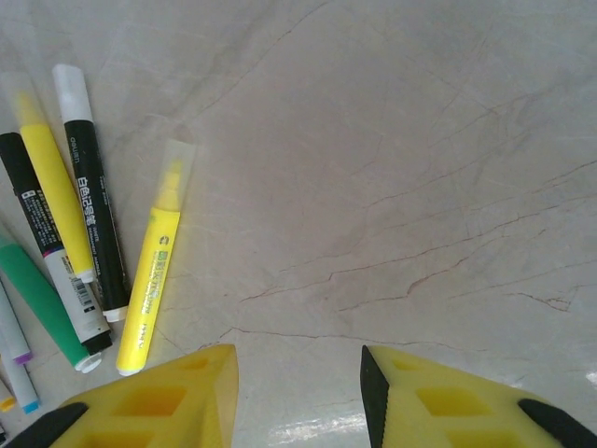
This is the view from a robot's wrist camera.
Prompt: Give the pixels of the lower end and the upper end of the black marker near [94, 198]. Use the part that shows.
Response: [119, 320] and [67, 64]

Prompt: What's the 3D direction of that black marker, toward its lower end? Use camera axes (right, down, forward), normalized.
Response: x=0.20, y=0.98, z=0.00

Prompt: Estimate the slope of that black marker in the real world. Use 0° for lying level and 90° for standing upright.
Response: 0 degrees.

